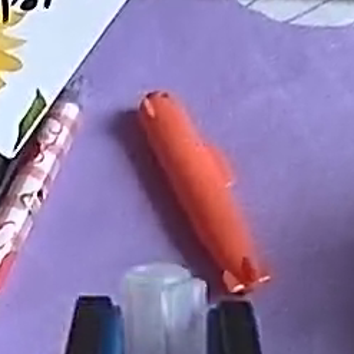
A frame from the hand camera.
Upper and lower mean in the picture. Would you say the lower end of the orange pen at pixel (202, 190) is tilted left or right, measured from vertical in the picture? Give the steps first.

Ends: lower (253, 289); upper (152, 91)
Result: right

